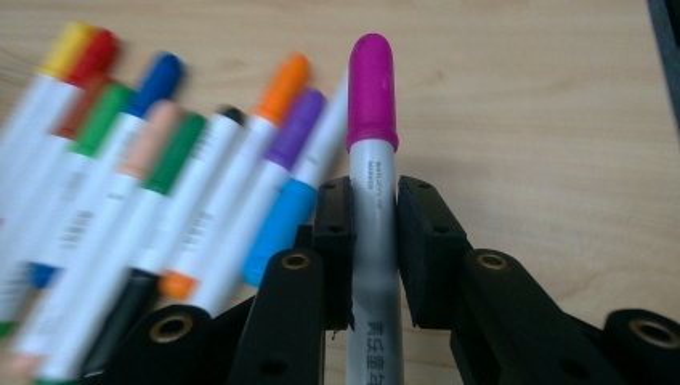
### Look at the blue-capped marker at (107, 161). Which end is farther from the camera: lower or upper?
upper

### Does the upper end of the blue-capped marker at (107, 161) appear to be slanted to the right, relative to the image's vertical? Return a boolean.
true

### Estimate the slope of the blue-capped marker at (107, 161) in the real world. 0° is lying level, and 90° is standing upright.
1°

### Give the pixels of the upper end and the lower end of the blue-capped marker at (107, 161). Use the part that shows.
(172, 54) and (31, 285)

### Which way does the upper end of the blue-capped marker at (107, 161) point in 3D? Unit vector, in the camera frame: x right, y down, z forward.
(0.28, -0.89, 0.37)

